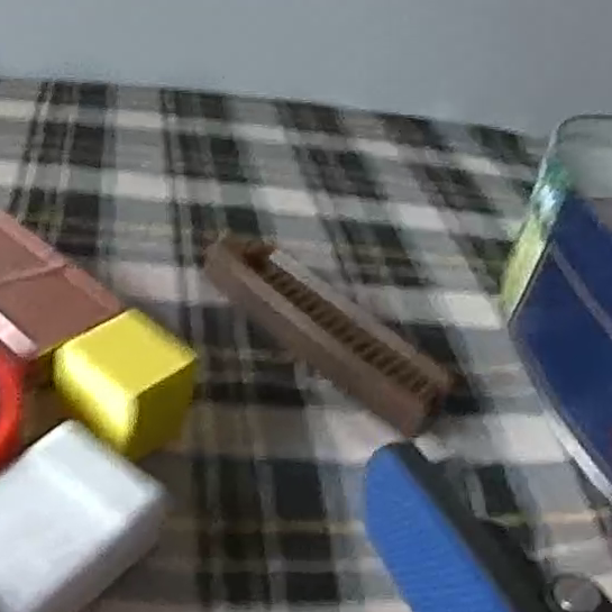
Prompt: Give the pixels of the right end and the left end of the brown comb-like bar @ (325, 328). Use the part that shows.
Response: (438, 414) and (210, 244)

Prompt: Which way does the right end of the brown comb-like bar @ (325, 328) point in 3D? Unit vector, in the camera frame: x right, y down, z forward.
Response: [0.76, 0.54, -0.36]

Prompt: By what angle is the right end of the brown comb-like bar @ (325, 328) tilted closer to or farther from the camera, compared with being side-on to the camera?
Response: Closer to the camera by 20 degrees

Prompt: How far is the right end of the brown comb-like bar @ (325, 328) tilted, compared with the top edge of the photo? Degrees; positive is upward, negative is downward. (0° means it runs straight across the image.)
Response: -37

